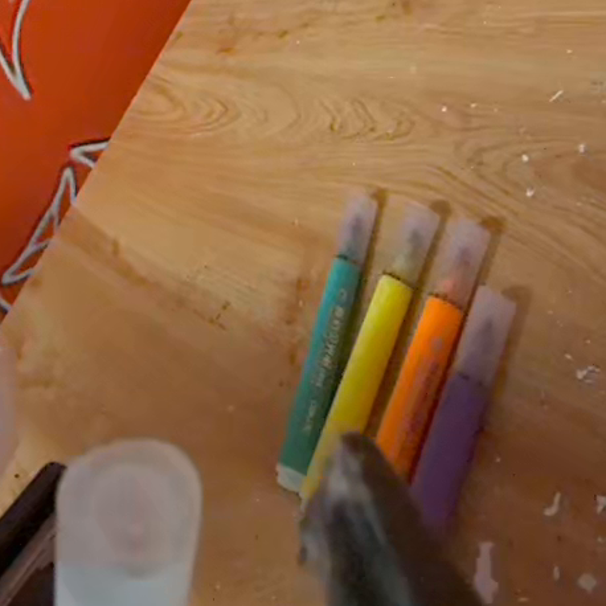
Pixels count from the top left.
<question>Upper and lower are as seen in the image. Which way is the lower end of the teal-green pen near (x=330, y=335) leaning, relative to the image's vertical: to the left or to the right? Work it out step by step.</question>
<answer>Ends: lower (x=289, y=490); upper (x=367, y=192)
Result: Left.</answer>
